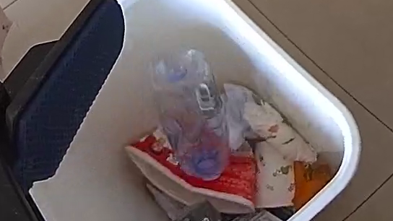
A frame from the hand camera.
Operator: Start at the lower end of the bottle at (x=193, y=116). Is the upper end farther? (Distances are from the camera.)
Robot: no
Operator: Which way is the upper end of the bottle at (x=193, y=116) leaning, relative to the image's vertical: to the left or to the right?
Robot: left
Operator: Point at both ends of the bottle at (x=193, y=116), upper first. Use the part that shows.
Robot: (x=177, y=52) and (x=211, y=179)
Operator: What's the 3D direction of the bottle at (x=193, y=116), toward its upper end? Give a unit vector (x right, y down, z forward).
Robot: (-0.16, -0.74, -0.66)
